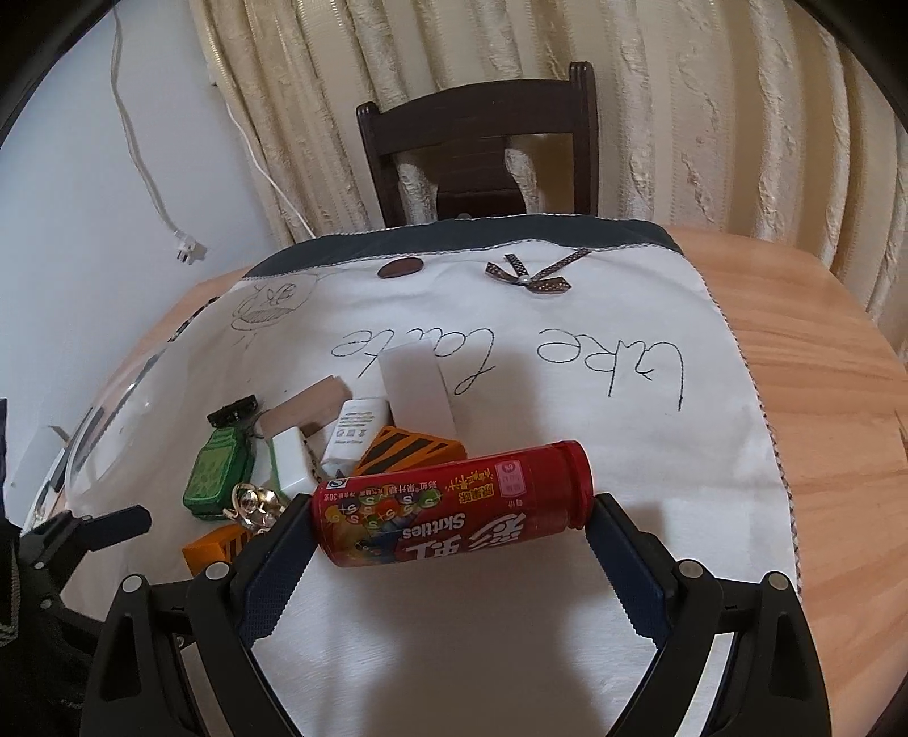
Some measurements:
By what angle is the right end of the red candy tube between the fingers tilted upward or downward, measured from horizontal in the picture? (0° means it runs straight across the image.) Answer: 12° up.
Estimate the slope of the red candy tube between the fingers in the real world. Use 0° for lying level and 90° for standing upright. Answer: 6°.
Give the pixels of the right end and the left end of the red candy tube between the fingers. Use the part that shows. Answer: (x=591, y=474) and (x=315, y=533)
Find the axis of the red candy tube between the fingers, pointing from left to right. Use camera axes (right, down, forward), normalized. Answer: x=0.98, y=-0.20, z=0.07
